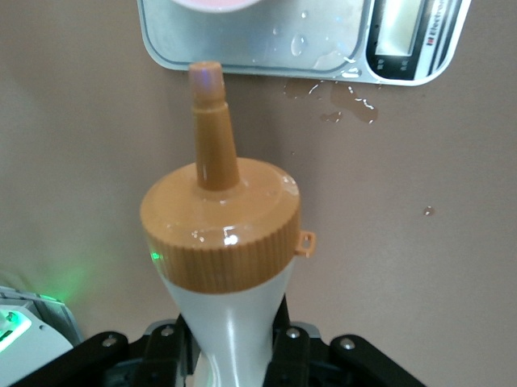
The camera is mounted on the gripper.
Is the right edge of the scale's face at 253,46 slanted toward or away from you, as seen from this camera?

Toward

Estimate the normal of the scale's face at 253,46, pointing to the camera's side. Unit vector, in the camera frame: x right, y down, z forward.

(-0.23, 0.51, -0.83)

